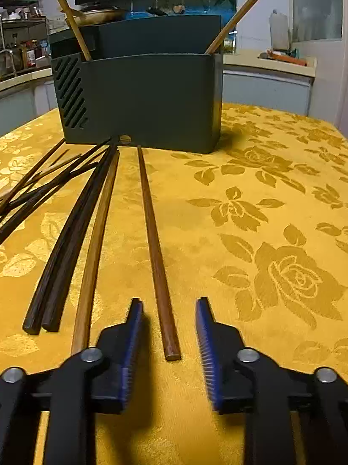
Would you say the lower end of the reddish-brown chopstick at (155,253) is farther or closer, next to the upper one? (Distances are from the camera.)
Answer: Closer.
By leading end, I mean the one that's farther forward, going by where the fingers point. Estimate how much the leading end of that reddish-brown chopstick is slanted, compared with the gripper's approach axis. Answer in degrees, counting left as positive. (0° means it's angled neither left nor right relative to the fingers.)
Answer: 10
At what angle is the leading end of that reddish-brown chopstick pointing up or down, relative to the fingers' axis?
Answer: 27 degrees up.
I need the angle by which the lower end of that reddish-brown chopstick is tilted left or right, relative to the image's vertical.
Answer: 9 degrees right.
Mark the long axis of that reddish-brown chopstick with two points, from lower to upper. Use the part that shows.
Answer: (173,360) and (139,146)
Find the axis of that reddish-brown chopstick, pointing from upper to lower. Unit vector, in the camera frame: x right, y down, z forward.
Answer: x=0.16, y=0.63, z=-0.76
